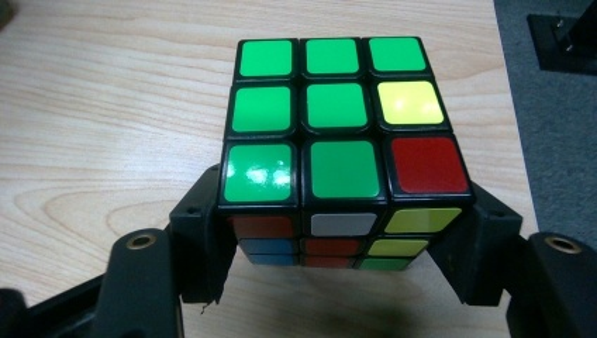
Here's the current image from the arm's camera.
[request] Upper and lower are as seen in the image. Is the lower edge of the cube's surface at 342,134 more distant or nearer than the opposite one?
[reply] Nearer
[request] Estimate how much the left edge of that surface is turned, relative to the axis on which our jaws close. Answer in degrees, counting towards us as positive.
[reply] -3
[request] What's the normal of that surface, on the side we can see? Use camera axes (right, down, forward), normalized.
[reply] [-0.05, -0.42, -0.91]
